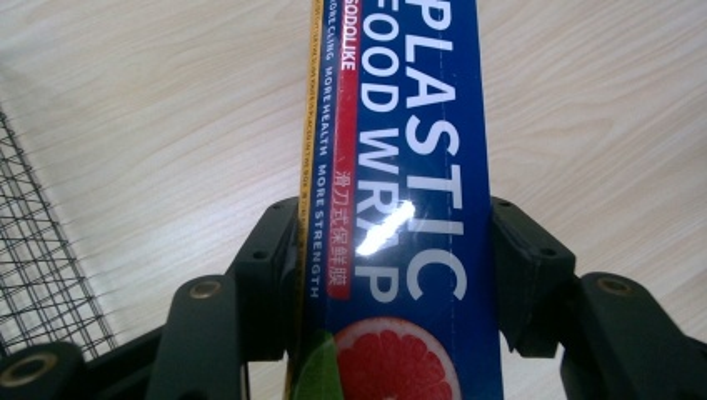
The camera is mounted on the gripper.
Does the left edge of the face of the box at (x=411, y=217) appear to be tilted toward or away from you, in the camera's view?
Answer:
toward me
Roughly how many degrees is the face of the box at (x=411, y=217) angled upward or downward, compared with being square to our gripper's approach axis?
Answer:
34 deg upward
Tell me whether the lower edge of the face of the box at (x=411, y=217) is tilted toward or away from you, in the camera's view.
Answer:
toward me
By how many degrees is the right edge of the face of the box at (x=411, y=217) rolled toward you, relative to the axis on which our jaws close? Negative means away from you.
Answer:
-9
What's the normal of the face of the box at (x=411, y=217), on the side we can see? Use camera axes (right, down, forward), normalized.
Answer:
[0.16, -0.28, -0.95]
